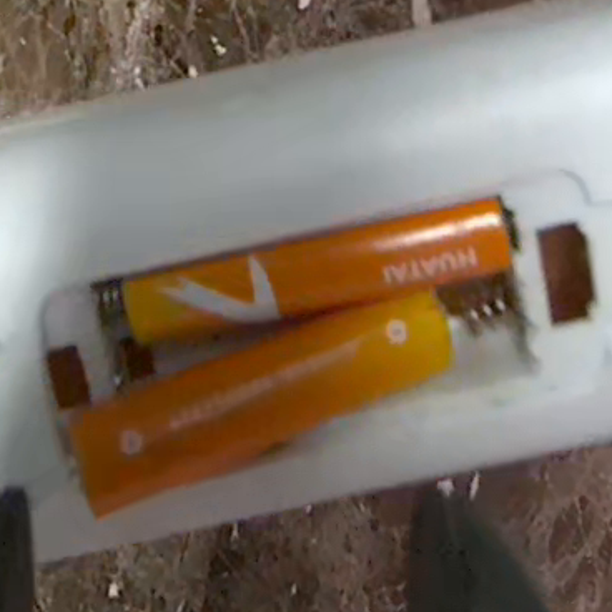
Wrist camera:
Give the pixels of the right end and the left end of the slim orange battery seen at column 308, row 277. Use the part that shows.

column 510, row 231 and column 108, row 322

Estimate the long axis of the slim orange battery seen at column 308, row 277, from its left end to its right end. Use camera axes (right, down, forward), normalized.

x=0.98, y=-0.21, z=-0.01

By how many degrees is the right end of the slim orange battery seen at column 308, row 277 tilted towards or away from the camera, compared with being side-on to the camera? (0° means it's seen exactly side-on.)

0°

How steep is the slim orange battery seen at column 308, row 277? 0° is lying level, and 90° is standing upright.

24°

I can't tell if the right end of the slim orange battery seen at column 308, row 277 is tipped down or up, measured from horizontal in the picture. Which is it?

Up

